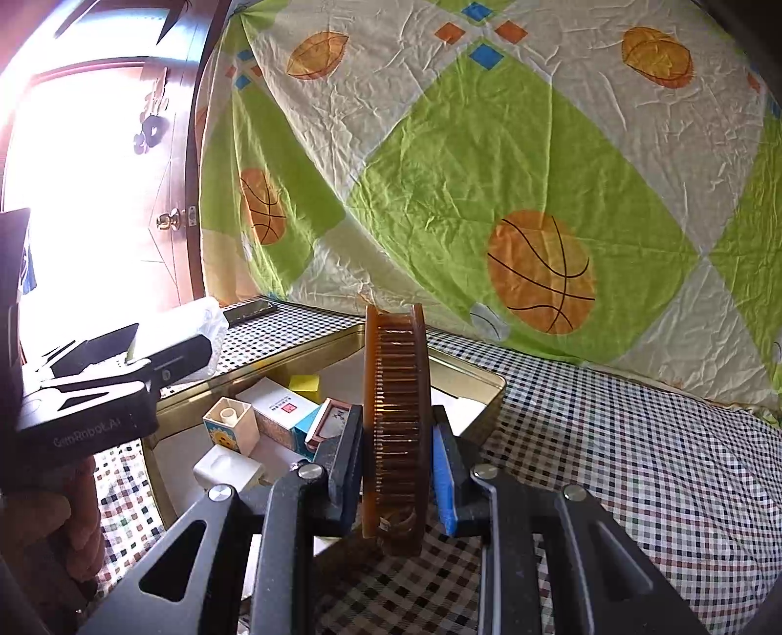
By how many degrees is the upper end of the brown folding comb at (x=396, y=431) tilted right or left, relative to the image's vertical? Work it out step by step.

Ends: upper (x=397, y=304); lower (x=395, y=555)
Result: 0°

